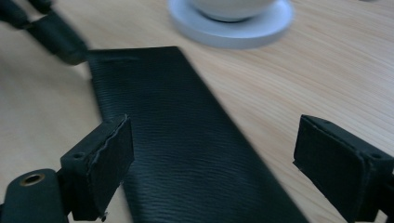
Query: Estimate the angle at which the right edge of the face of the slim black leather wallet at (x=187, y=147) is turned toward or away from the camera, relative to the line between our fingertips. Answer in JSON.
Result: {"direction": "away", "degrees": 3}
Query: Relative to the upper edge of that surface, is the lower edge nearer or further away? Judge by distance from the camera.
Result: nearer
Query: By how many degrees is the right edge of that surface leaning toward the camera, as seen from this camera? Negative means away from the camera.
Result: -2
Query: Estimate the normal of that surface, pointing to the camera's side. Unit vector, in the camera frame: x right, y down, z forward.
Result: x=0.07, y=-0.56, z=-0.82
